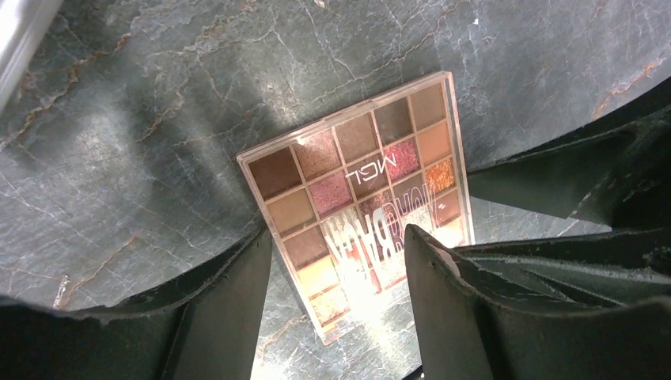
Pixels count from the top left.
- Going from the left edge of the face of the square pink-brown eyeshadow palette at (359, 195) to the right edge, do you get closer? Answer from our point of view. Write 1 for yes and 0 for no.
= 0
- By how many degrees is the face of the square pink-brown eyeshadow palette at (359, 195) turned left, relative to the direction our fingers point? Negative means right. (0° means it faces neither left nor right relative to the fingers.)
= -22
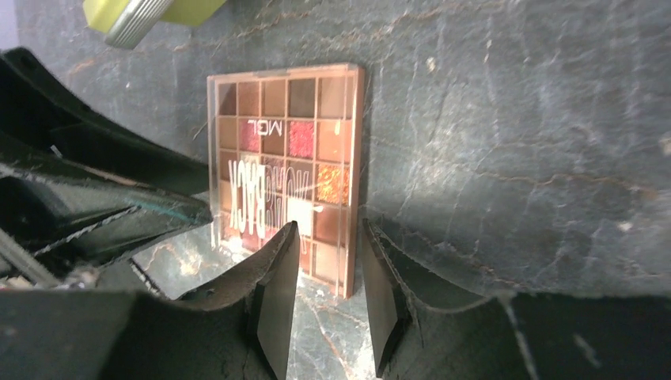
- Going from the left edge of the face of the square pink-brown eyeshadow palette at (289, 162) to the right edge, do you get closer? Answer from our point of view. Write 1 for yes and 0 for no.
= 1
